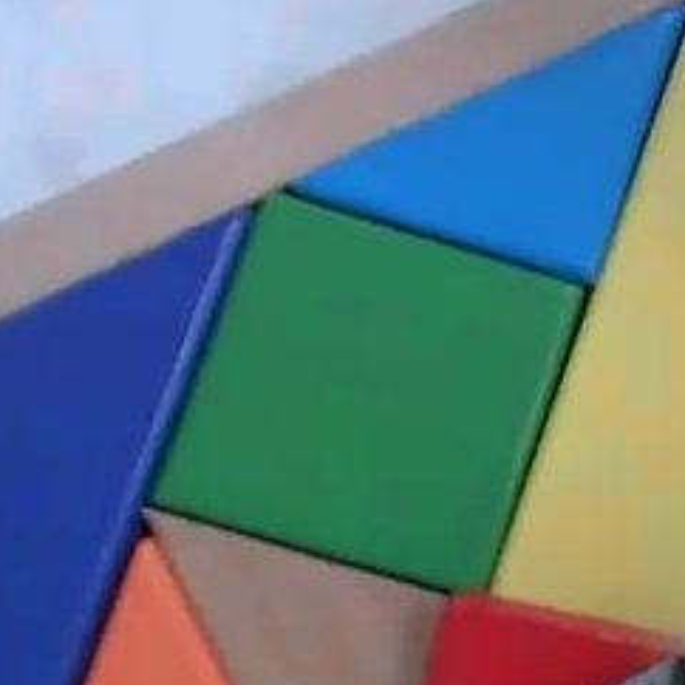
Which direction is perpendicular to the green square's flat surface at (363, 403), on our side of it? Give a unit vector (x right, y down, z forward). x=-0.23, y=-0.17, z=-0.96
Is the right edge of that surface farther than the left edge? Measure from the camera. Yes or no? No
